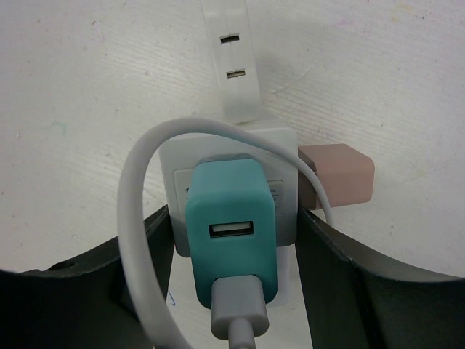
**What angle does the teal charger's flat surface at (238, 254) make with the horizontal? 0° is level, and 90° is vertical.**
14 deg

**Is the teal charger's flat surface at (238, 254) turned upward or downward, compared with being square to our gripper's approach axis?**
upward

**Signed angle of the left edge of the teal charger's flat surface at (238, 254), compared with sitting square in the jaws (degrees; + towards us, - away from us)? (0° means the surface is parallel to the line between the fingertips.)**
3

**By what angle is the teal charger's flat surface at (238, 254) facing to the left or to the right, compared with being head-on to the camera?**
4 deg to the right

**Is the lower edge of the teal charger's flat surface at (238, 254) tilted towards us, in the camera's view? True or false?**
false

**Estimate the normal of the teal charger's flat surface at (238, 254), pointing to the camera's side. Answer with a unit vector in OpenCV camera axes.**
(0.04, 0.24, -0.97)

